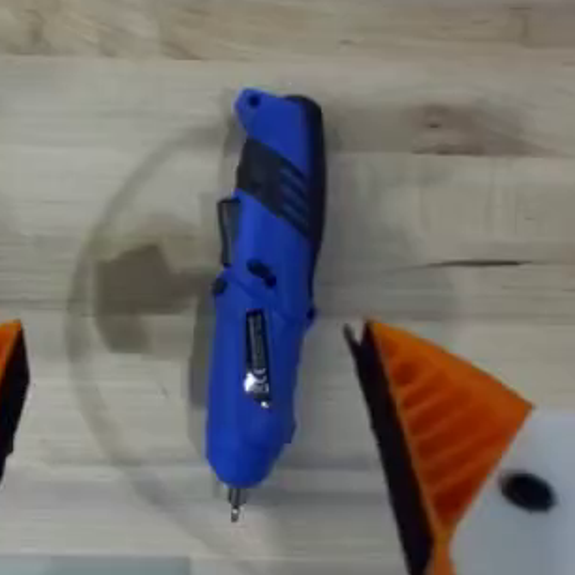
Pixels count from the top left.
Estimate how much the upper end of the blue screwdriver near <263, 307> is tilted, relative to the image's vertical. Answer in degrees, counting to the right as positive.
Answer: 7
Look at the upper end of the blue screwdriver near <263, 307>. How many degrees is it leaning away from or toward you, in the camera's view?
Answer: 4° toward me
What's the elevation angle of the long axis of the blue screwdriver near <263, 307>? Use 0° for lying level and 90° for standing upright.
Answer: 3°
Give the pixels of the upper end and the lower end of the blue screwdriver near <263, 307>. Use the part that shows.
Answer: <290, 91> and <236, 521>
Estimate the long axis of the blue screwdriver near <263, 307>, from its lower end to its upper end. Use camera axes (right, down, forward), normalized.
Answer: [0.12, -0.99, -0.04]
